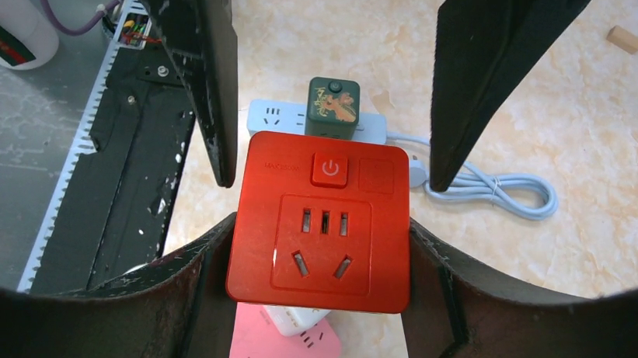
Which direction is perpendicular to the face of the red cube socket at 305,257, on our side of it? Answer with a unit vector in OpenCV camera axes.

x=0.07, y=-0.34, z=-0.94

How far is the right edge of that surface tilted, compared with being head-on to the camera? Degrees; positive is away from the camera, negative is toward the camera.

2

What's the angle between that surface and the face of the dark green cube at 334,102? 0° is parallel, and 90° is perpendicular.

2°.

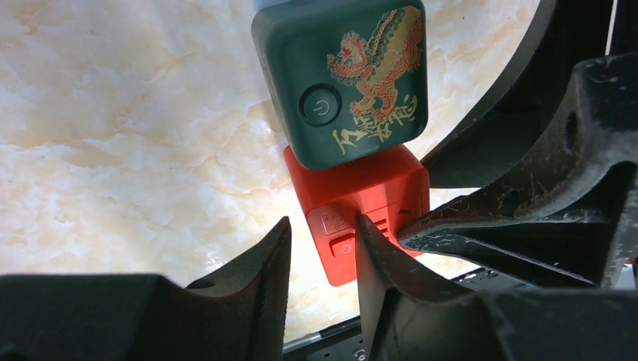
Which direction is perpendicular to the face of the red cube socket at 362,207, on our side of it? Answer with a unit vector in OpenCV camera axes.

x=0.22, y=0.49, z=-0.84

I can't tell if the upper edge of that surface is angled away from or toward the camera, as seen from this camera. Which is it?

Toward.

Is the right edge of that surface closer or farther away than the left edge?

Farther away.

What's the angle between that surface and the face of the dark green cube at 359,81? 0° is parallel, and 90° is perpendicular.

2°.

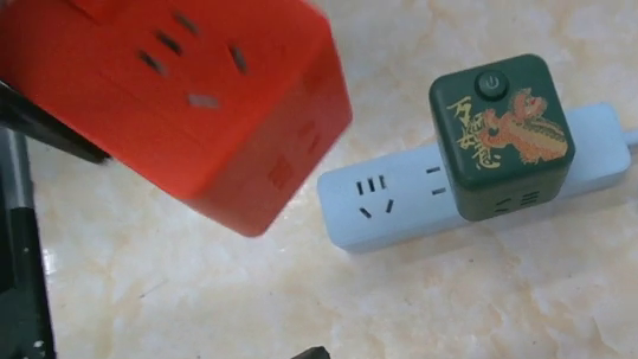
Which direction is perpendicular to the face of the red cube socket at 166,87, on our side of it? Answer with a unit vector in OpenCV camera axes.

x=-0.13, y=-0.25, z=-0.96

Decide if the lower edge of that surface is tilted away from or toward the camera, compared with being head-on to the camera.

Toward.

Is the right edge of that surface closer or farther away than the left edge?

Closer.

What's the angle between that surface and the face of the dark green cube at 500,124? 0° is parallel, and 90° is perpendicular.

11°.

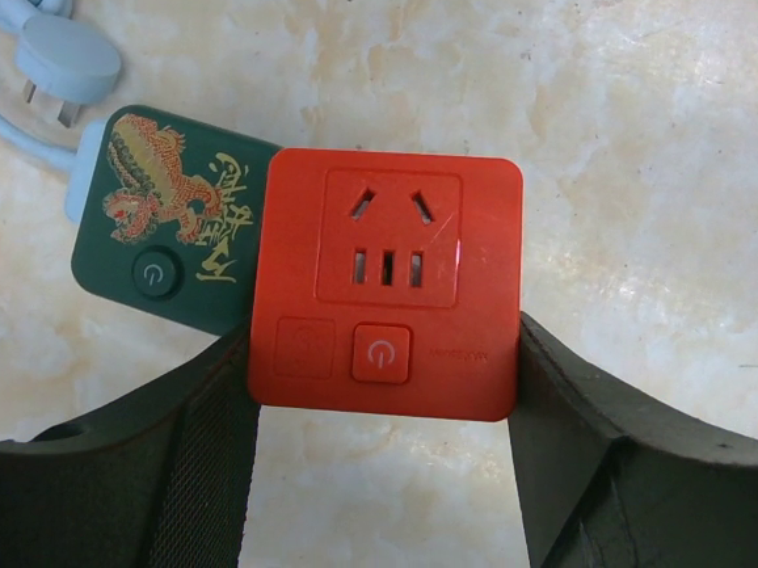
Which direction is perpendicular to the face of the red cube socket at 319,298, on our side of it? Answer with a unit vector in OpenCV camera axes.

x=-0.04, y=-0.13, z=-0.99

